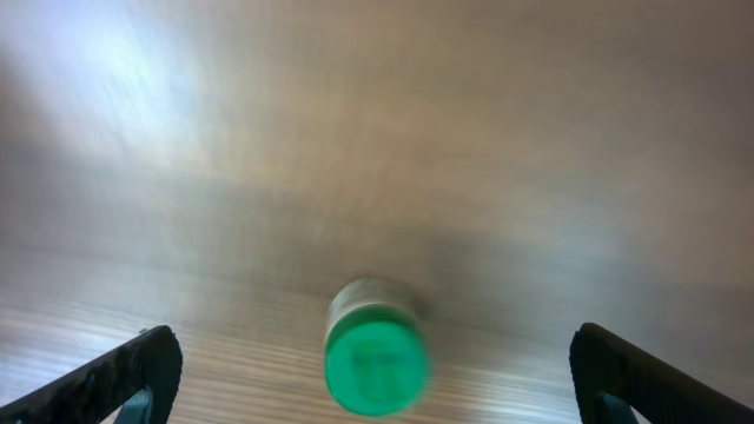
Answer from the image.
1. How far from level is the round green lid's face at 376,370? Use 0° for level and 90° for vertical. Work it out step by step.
Normal (right, down, forward): (0.01, 0.10, -0.99)
Up: (0.05, 0.13, -0.99)
Result: 3 degrees.
